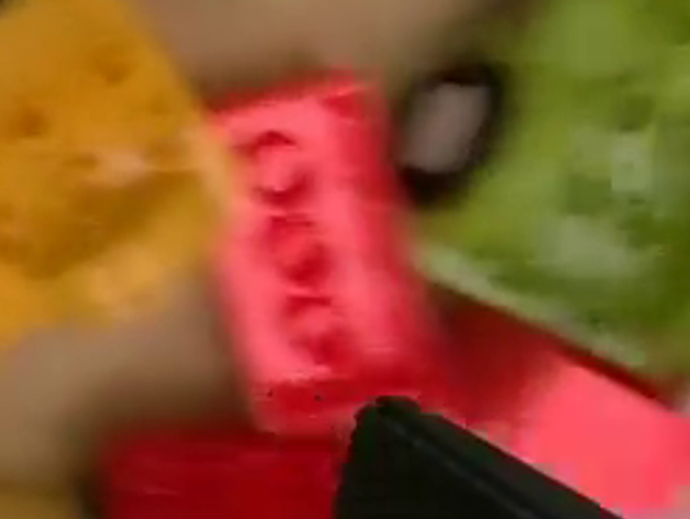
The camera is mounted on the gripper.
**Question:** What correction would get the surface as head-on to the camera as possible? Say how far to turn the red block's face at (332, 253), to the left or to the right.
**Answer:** turn it 7° left

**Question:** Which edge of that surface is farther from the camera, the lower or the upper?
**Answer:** lower

